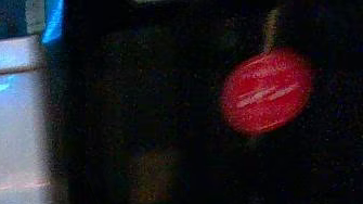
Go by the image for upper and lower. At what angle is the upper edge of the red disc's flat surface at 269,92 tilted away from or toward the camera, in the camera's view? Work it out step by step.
Normal (right, down, forward): x=0.22, y=0.10, z=-0.97
Result: 6° toward

